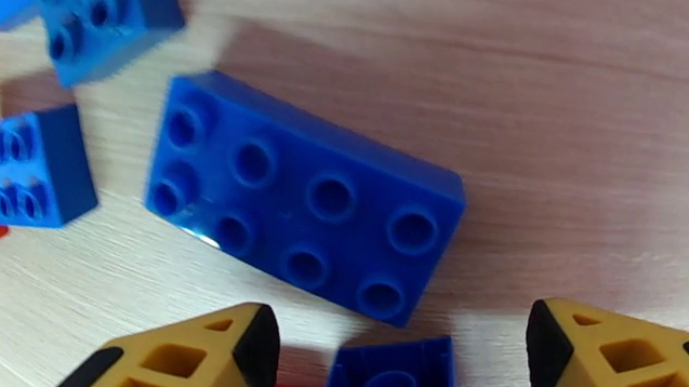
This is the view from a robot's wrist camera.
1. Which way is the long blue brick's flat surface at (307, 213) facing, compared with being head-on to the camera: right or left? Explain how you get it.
Normal (right, down, forward): [-0.18, 0.30, -0.94]
Result: Left
